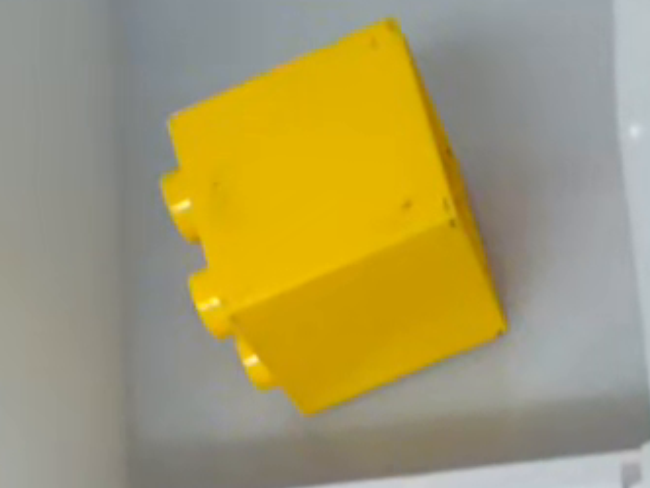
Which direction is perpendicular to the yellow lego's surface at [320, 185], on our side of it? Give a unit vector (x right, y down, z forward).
x=-0.37, y=-0.50, z=-0.79
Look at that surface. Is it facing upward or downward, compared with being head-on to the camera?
up
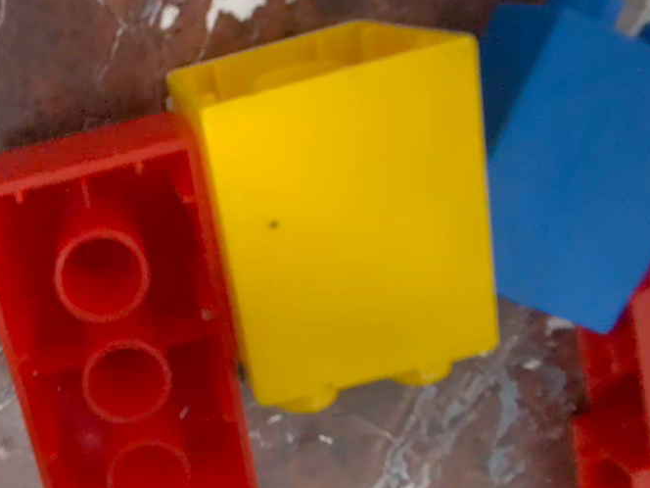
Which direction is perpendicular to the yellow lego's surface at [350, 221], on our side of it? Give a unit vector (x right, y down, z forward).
x=0.32, y=0.36, z=-0.88
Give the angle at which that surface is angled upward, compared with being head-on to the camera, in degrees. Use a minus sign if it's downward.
-21
